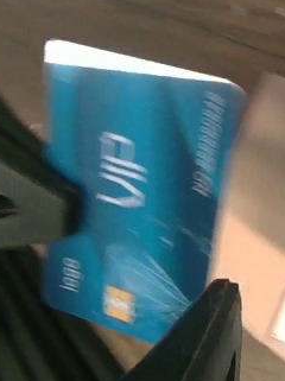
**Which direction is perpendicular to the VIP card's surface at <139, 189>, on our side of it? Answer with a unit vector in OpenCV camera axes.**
[-0.48, 0.34, -0.80]

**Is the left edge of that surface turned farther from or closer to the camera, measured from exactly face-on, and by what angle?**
farther from the camera by 31°

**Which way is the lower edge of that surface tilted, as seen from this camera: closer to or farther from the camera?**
farther from the camera

